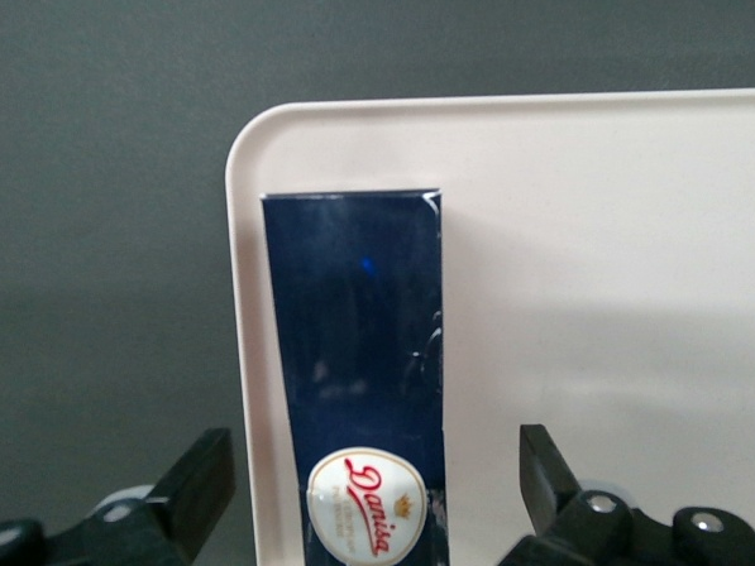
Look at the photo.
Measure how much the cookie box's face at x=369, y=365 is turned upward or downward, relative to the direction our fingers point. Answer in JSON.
{"direction": "up", "degrees": 2}
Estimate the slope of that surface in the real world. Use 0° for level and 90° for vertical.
6 degrees
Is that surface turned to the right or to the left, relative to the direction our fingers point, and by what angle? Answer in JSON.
{"direction": "left", "degrees": 7}
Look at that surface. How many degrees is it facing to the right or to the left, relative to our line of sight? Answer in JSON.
{"direction": "left", "degrees": 11}
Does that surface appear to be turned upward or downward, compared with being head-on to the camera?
Down
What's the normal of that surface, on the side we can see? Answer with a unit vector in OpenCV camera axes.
[-0.17, 0.16, -0.97]
